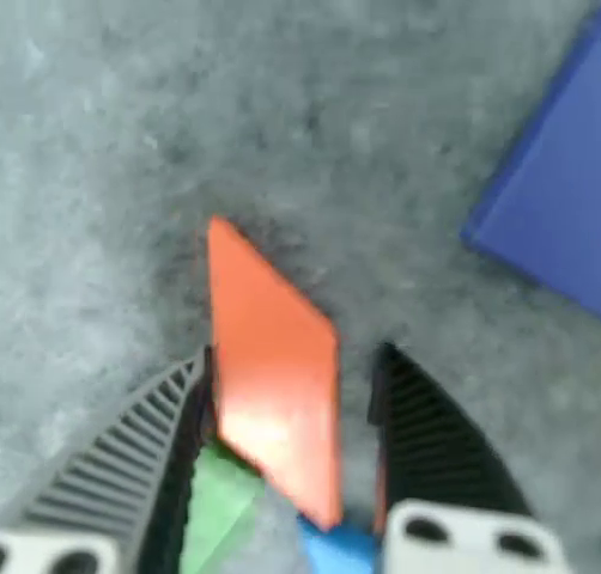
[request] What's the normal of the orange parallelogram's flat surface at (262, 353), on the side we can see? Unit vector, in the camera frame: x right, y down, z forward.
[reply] (0.00, 0.19, -0.98)
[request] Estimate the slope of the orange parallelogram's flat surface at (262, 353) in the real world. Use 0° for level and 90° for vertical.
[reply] 12°
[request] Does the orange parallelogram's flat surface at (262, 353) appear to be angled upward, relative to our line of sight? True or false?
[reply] false
